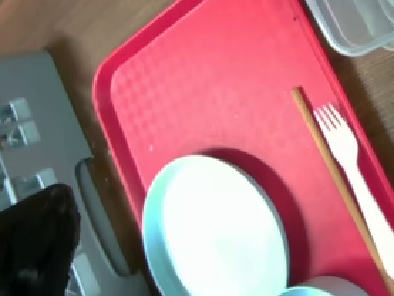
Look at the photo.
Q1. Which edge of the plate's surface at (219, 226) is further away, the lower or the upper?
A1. Lower.

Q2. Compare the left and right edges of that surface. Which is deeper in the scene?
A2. Left.

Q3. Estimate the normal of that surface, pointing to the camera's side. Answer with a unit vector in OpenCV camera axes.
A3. x=-0.66, y=0.20, z=-0.72

